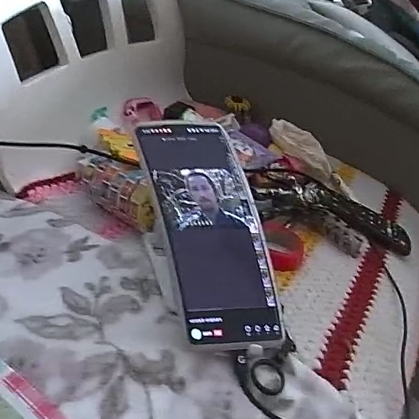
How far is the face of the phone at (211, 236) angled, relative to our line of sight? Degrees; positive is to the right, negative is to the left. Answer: 19
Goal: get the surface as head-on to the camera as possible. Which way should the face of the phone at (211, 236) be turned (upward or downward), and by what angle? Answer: turn it downward by 23°
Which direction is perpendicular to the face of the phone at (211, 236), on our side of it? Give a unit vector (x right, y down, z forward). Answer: (0.29, -0.43, -0.86)
